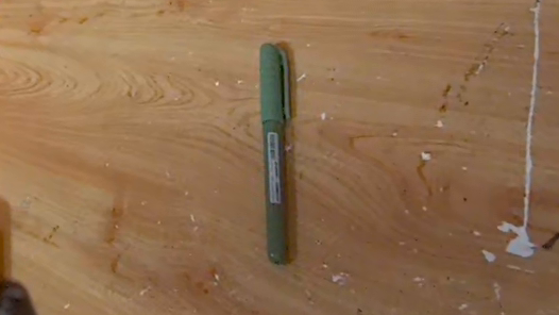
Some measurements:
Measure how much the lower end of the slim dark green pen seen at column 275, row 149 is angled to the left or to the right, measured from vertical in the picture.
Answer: right by 1 degree
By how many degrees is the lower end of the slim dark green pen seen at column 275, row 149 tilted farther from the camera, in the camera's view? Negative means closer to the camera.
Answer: -30
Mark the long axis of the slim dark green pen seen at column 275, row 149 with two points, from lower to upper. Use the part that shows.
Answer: column 276, row 263 and column 274, row 43
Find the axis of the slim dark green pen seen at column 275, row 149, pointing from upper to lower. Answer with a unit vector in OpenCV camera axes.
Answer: (-0.04, 0.87, -0.49)
